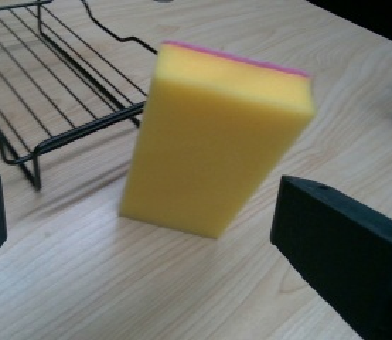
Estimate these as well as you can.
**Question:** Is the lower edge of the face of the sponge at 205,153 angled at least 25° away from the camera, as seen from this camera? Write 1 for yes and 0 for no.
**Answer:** 1

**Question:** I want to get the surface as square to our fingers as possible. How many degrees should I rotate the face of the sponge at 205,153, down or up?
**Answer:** Turn it 31° up.

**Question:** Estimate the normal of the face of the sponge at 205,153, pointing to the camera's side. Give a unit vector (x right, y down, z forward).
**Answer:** [-0.04, 0.72, -0.69]

